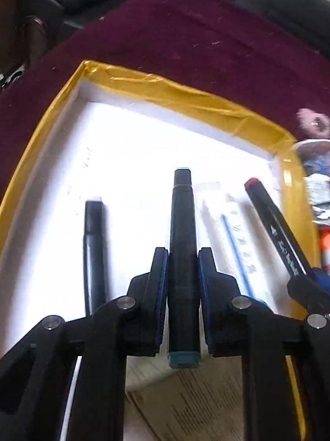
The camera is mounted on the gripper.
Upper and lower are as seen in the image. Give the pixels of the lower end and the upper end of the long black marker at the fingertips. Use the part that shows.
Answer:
[183, 368] and [183, 168]
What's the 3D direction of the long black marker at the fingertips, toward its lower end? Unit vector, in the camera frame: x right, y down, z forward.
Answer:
x=-0.05, y=0.74, z=-0.67
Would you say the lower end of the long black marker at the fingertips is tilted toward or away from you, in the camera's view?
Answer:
Toward.
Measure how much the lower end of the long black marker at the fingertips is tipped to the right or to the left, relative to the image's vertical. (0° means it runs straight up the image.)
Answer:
0°.
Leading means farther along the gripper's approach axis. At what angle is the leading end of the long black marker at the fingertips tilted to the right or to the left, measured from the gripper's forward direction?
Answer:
0°.
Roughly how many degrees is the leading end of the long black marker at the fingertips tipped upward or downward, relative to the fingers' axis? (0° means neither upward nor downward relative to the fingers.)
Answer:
Up by 25°.
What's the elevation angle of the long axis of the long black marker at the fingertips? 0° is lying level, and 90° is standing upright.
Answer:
21°.
